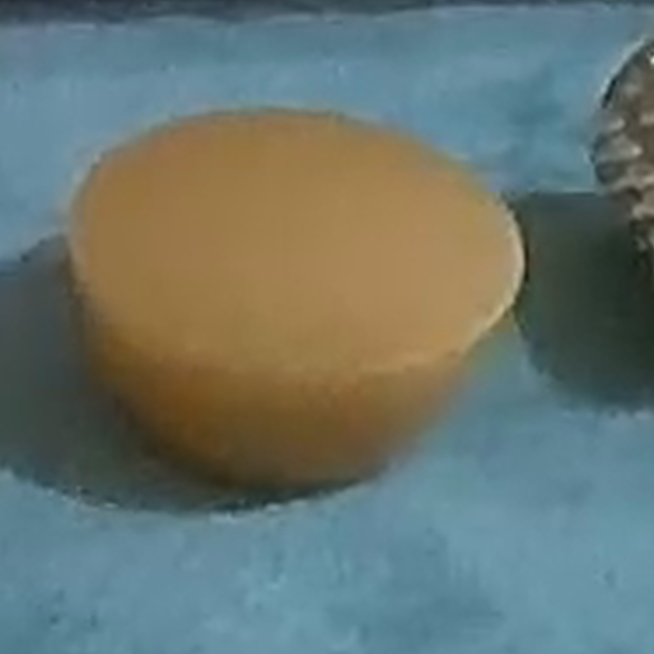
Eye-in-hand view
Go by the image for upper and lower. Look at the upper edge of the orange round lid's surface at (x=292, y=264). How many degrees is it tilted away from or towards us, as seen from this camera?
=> Away by 51 degrees
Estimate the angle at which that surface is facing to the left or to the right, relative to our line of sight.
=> Right by 11 degrees
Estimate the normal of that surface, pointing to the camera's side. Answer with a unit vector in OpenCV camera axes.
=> [0.13, -0.75, -0.64]
